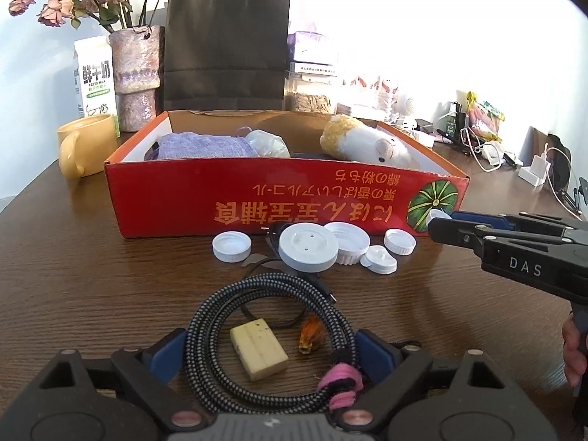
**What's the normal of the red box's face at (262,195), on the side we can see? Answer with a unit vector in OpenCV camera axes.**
(0.16, 0.56, -0.81)

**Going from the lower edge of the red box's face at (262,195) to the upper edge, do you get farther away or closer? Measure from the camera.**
closer

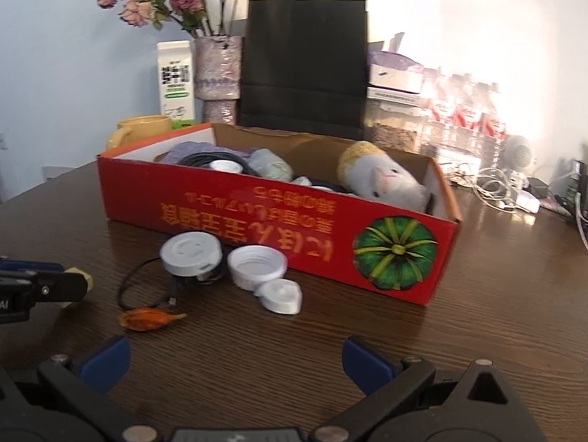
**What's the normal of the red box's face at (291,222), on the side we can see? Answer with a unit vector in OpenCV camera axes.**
(-0.32, 0.41, -0.85)

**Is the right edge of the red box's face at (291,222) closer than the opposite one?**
yes

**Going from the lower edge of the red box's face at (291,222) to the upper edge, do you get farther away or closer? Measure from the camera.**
closer

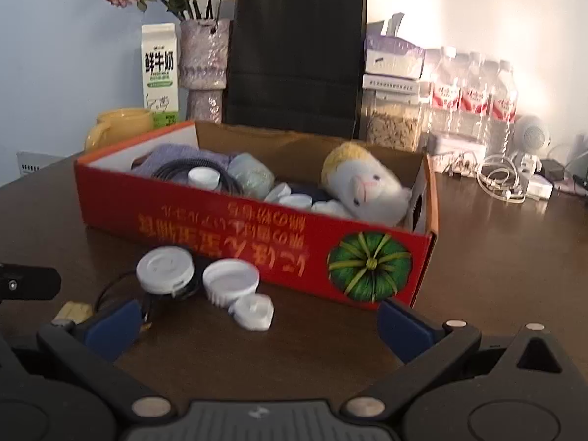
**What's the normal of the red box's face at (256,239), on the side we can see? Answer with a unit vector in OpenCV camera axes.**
(-0.32, 0.44, -0.84)

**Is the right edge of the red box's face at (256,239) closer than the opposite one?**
yes

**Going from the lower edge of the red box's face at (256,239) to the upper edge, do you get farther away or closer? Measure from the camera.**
closer

